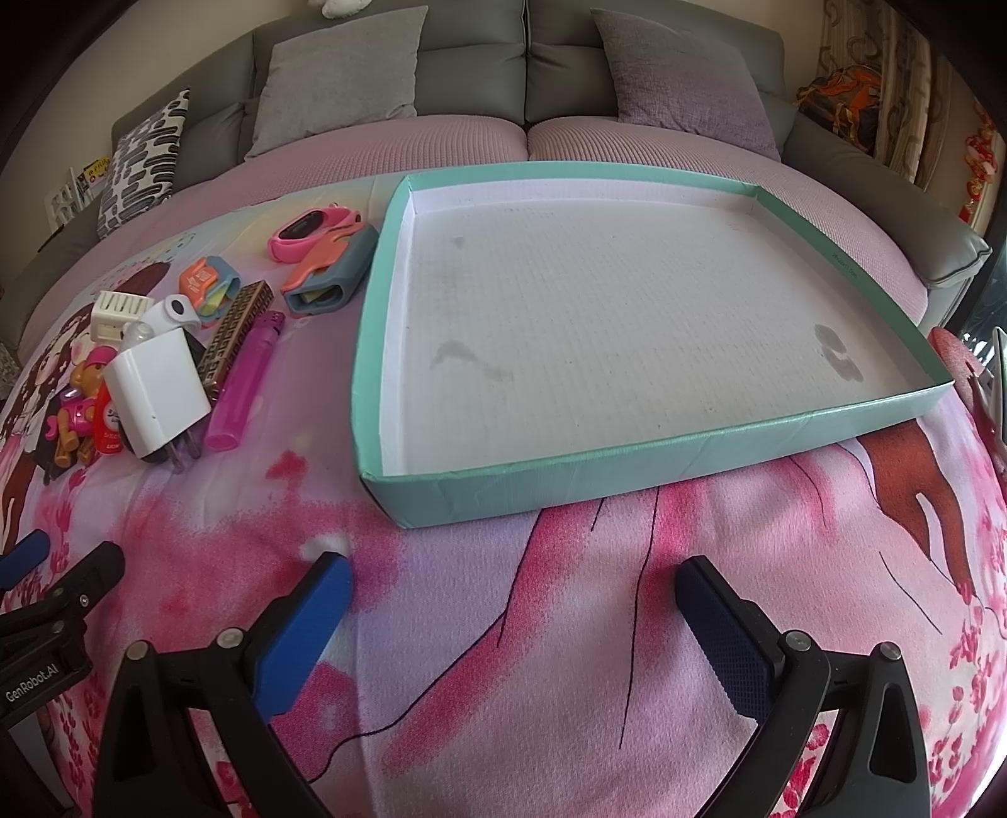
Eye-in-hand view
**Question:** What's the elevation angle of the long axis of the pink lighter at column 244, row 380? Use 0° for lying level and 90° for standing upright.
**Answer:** 0 degrees

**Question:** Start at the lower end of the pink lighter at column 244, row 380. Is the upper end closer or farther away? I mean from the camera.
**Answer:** farther away

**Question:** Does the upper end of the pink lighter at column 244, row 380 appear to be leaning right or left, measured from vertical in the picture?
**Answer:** right

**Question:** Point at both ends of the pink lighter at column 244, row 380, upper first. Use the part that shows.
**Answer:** column 276, row 310 and column 218, row 452

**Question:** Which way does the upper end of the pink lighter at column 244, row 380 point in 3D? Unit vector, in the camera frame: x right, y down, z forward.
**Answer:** x=-0.08, y=-0.79, z=0.61

